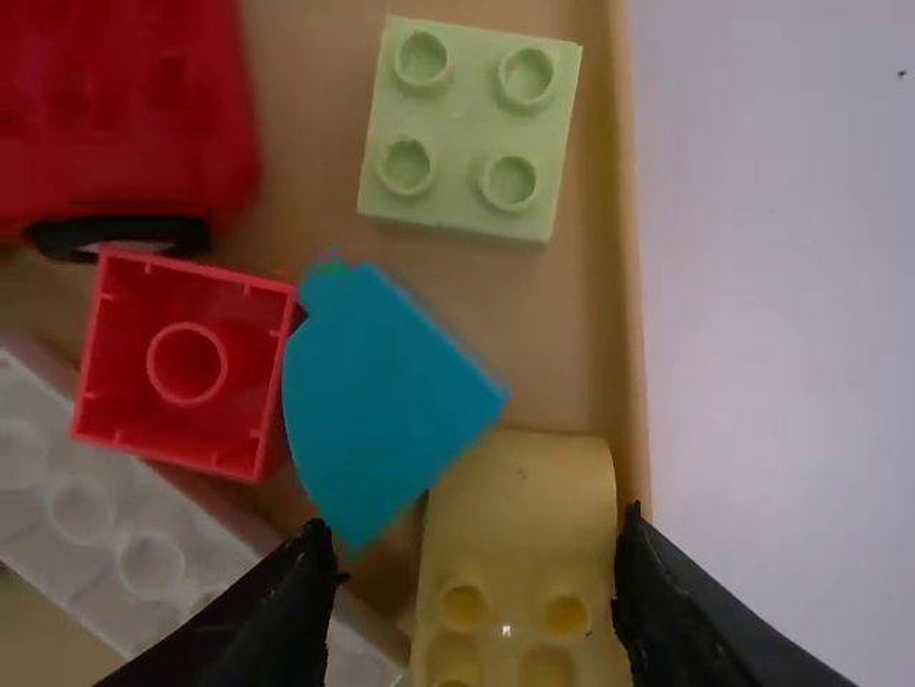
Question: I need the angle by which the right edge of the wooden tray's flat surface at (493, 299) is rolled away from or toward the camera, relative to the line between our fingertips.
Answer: toward by 2 degrees

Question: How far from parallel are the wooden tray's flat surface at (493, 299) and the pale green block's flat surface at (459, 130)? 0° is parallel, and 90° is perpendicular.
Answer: 1 degree

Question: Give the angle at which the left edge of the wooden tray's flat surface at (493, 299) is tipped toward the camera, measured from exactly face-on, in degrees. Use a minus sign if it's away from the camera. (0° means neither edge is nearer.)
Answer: 0

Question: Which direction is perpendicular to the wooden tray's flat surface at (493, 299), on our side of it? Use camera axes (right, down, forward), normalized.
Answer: (-0.06, 0.06, -1.00)

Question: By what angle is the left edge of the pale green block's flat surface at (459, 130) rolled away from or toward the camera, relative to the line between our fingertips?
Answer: away by 2 degrees

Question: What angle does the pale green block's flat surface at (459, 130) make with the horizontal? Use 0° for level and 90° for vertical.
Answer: 1 degree

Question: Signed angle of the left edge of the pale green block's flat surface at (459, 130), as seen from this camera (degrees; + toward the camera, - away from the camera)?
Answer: -3

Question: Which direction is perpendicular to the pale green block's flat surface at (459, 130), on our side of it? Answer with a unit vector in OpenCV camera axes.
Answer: (-0.05, 0.05, -1.00)

